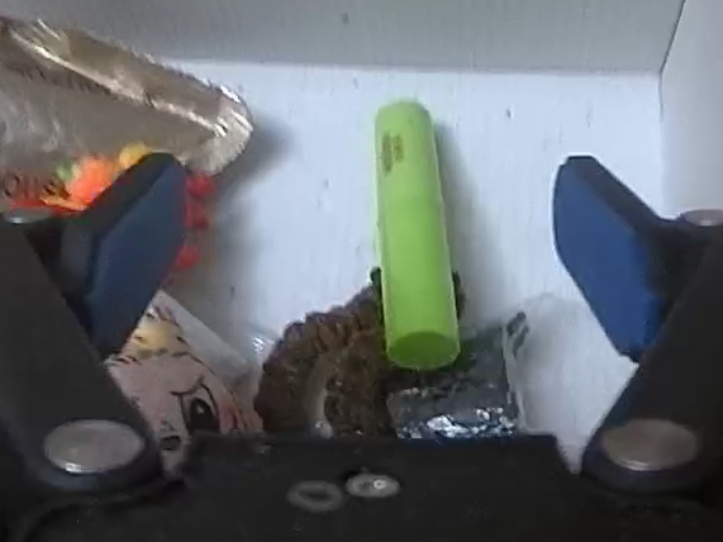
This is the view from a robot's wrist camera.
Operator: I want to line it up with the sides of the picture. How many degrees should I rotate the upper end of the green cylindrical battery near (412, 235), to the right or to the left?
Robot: turn it 5° to the right
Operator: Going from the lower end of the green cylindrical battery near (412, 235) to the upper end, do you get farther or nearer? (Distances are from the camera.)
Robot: farther
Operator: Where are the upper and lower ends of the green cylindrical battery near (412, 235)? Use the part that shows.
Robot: (399, 101) and (425, 370)
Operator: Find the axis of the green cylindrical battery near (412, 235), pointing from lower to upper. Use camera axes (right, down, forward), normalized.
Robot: [-0.03, -0.80, 0.60]
